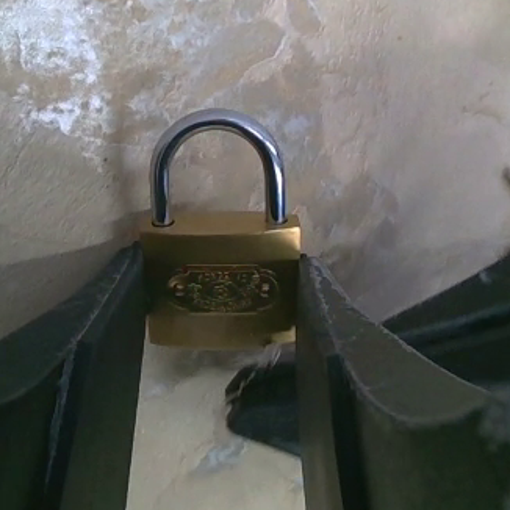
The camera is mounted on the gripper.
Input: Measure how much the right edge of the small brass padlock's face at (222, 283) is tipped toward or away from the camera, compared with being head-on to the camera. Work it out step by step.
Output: Normal (right, down, forward): (-0.03, 0.49, -0.87)
Result: Toward the camera by 5°
